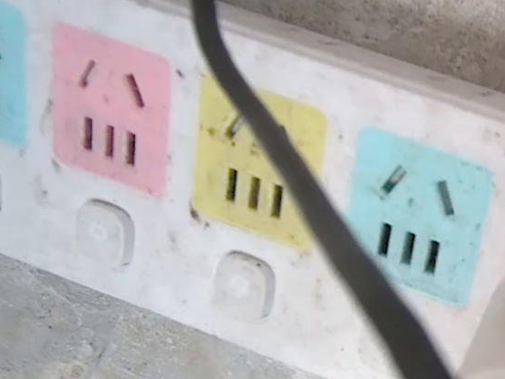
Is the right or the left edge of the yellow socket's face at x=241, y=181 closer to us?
right
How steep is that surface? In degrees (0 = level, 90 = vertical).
0°
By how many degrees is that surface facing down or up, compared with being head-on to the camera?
13° down
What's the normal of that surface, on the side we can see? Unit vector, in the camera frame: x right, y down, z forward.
[-0.62, 0.18, -0.77]
